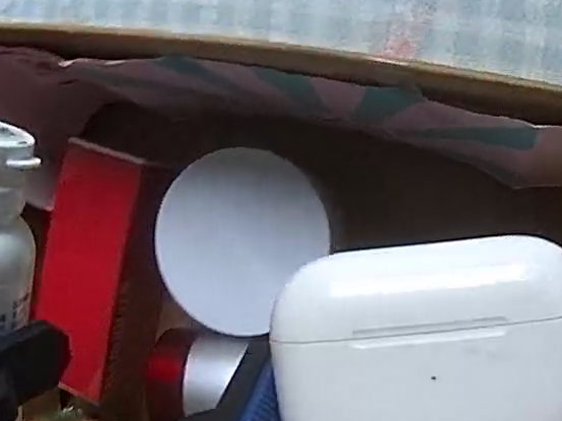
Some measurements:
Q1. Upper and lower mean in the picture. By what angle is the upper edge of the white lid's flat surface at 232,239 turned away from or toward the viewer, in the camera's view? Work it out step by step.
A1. Normal (right, down, forward): [-0.31, -0.01, -0.95]
Result: toward by 2°

